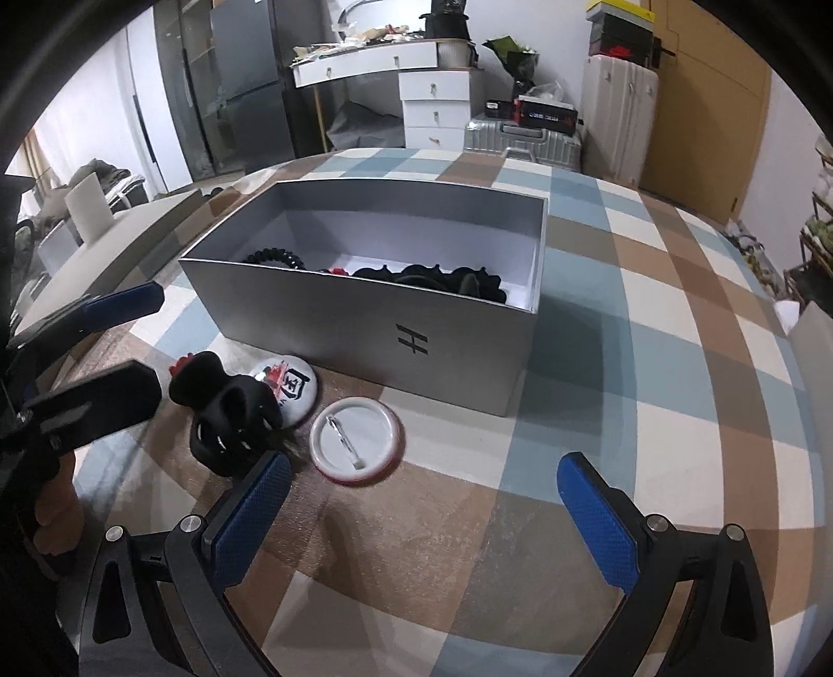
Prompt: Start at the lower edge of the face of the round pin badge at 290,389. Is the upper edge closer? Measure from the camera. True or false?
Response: False.

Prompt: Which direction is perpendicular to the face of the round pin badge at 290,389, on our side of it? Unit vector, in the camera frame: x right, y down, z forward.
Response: [0.05, -0.60, -0.80]

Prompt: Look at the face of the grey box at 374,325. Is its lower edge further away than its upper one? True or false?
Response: True.

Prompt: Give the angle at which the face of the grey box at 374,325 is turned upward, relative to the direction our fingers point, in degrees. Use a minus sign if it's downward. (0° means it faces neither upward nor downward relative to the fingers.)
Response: -38

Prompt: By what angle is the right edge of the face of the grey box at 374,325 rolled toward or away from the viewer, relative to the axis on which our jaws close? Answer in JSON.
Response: {"direction": "toward", "degrees": 19}

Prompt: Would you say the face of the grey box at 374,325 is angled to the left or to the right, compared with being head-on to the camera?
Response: Left.

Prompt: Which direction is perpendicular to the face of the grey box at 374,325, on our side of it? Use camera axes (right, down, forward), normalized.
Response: [-0.35, 0.70, -0.62]

